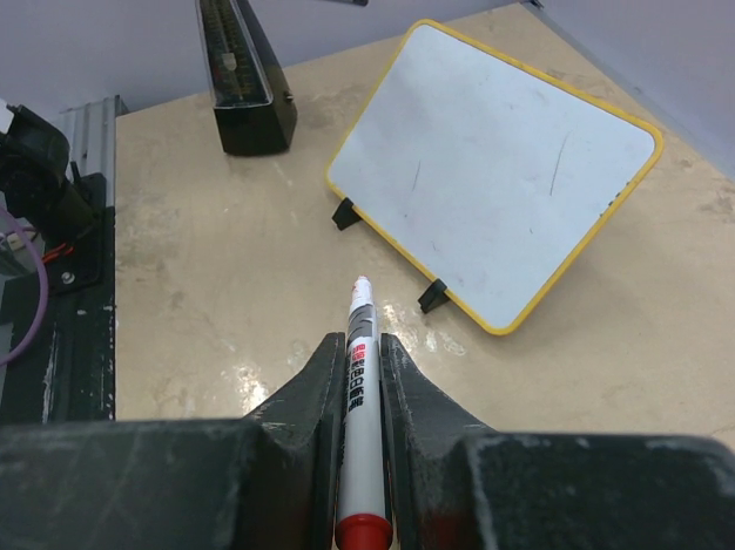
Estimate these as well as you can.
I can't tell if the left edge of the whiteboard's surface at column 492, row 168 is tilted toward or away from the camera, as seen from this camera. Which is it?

away from the camera

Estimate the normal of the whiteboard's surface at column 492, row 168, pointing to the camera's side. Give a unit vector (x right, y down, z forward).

x=-0.59, y=-0.12, z=-0.80

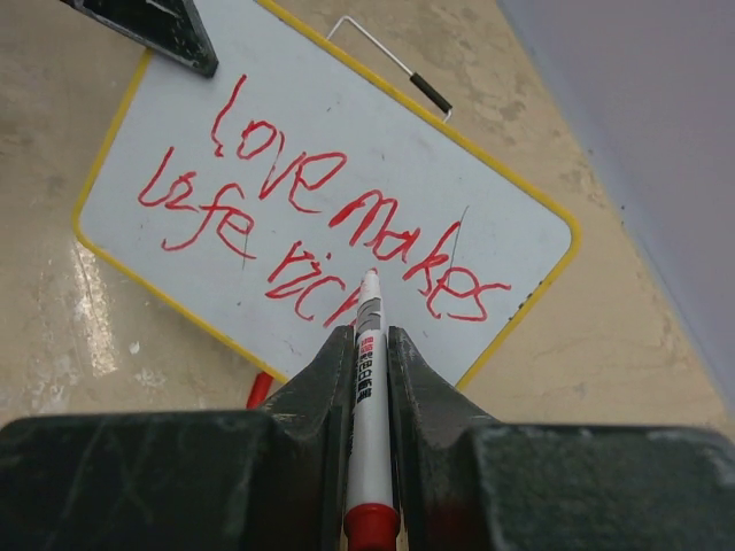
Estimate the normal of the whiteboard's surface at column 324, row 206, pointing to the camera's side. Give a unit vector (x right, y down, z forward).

x=-0.17, y=0.17, z=-0.97

